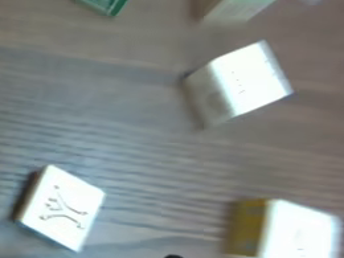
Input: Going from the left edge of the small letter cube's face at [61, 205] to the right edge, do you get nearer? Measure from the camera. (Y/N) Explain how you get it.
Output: Normal (right, down, forward): [0.45, -0.19, -0.87]
Result: N
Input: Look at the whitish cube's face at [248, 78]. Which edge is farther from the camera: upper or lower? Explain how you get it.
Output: Normal (right, down, forward): [0.40, -0.24, -0.89]
Result: the upper edge
